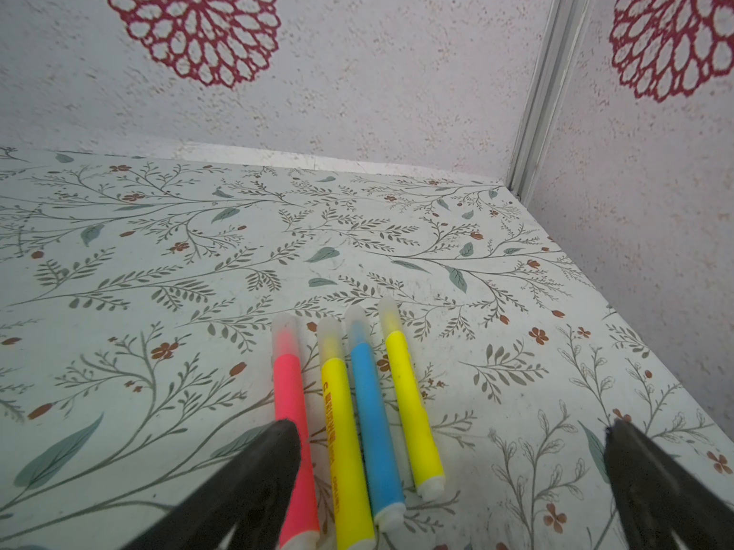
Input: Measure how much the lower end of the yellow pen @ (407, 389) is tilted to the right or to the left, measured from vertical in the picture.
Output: 13° right
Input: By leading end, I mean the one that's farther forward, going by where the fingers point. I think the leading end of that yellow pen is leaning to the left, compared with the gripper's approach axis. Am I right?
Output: Yes
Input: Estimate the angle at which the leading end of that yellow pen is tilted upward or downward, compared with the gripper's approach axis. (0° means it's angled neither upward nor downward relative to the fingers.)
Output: 10° up
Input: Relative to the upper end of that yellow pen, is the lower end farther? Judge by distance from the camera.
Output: No
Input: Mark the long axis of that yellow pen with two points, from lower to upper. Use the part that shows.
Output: (433, 499) and (385, 297)
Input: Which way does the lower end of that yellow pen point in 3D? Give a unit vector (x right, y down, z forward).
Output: [0.12, 0.60, -0.79]
